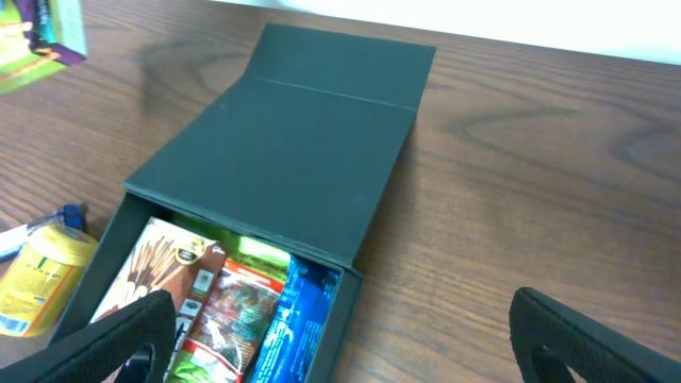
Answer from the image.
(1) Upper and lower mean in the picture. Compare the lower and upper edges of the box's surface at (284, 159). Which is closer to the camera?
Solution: lower
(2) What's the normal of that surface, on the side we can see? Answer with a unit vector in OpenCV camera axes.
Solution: [0.00, -0.66, -0.75]
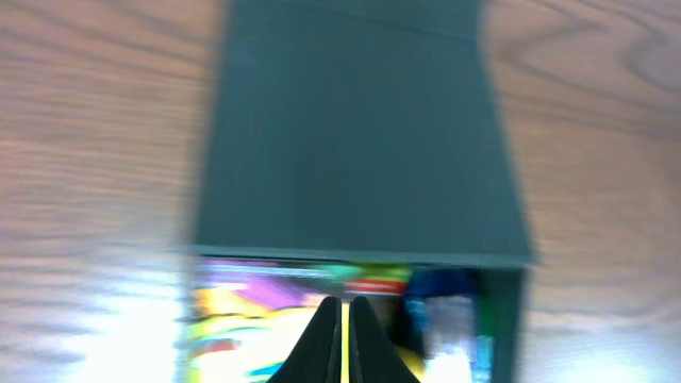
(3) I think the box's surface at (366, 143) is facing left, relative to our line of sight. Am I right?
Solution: no
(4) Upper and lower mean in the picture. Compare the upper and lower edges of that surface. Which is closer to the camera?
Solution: lower
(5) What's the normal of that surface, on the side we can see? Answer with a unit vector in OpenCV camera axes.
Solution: [0.26, -0.38, -0.89]
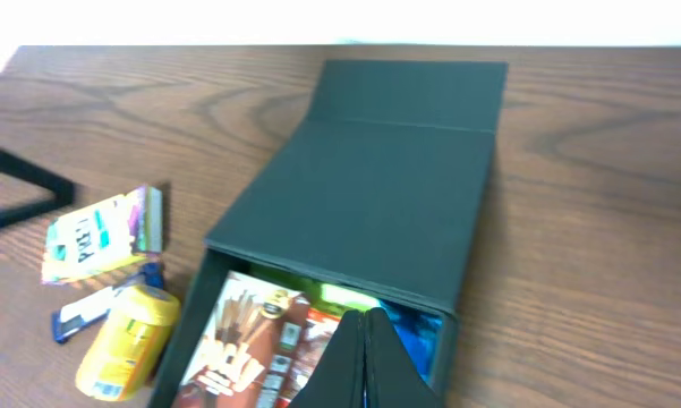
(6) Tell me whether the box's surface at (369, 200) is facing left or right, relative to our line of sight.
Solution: left
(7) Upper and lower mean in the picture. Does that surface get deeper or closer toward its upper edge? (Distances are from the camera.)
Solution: deeper
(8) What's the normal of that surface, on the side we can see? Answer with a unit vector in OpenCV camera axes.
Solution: [-0.19, -0.69, -0.70]
